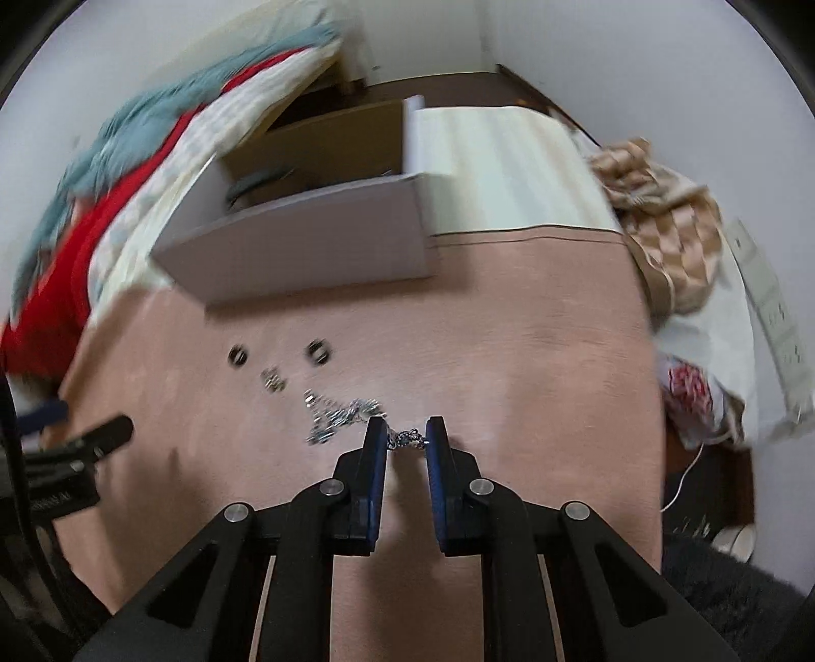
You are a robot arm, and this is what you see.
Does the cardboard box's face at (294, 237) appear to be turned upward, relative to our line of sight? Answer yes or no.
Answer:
no
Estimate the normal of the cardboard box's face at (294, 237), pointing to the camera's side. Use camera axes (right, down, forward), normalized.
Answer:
[0.00, 0.87, -0.49]
